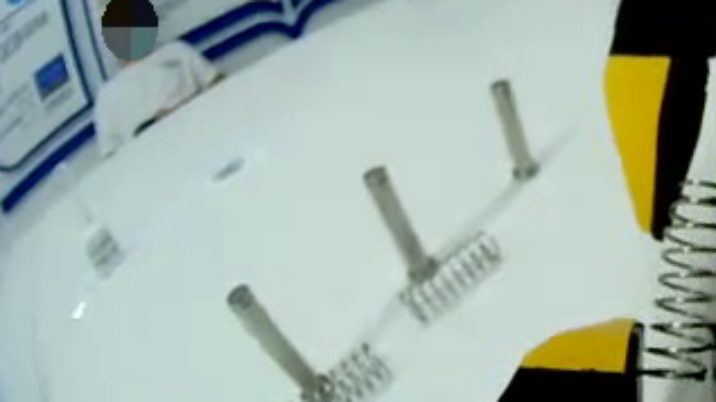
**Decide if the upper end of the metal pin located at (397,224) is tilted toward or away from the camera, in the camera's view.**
Toward the camera

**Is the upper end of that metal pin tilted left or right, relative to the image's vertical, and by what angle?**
27° left

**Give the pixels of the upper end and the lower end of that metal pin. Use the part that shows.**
(371,169) and (427,278)

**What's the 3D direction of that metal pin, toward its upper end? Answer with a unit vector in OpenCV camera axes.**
[-0.41, -0.80, -0.44]

